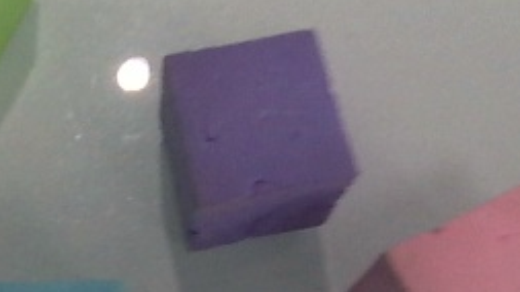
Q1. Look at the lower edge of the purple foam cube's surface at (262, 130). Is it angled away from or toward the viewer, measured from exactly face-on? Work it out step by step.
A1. Normal (right, down, forward): [0.11, -0.35, -0.93]
Result: Toward

